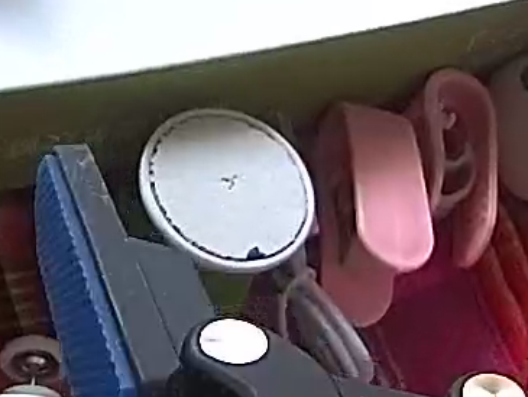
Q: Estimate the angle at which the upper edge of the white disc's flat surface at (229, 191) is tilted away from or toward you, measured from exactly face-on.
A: 34 deg away from me
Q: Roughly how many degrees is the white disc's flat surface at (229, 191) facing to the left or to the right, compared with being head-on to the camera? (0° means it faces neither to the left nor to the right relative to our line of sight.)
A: 26 deg to the right
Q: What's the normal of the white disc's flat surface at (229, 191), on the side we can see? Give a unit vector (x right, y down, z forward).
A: (0.41, -0.51, -0.76)
